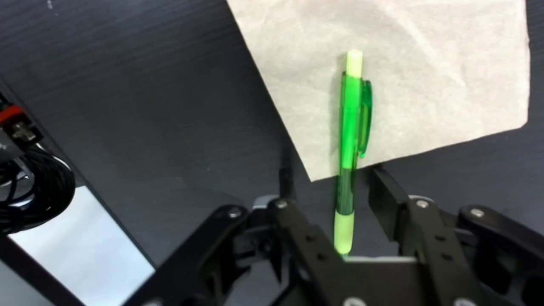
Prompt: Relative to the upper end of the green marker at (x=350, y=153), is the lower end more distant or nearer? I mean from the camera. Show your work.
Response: Ends: lower (x=339, y=253); upper (x=361, y=50)
Axis, upper to lower (right, down, forward): (0.05, 0.84, 0.53)
Result: More distant

